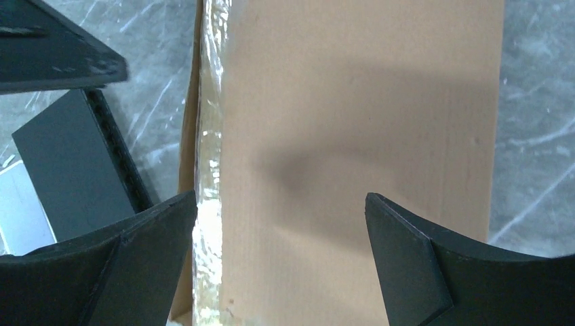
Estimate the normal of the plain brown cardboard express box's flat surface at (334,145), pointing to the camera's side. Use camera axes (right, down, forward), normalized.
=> (-0.27, 0.04, -0.96)
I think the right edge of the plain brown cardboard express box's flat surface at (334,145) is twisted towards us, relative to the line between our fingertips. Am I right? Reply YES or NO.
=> YES
